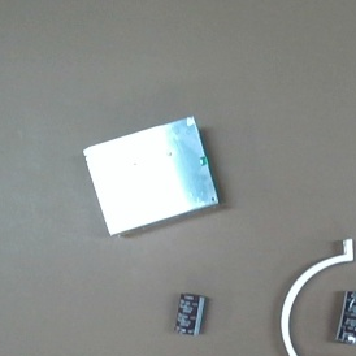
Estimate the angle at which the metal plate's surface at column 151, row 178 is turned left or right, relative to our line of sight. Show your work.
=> Normal (right, down, forward): x=-0.14, y=-0.11, z=-0.98
Result: left by 11 degrees
